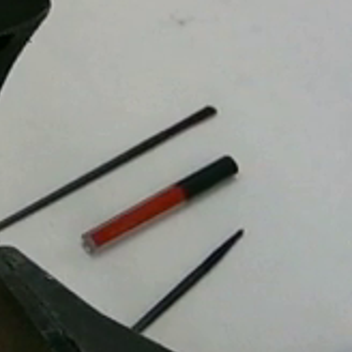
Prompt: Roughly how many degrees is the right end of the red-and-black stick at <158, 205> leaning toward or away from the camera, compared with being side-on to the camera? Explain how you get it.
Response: Ends: right <236, 162>; left <85, 247>
Axis, left to right (right, down, forward): [0.80, -0.47, 0.38]
Result: 20 degrees away from the camera.

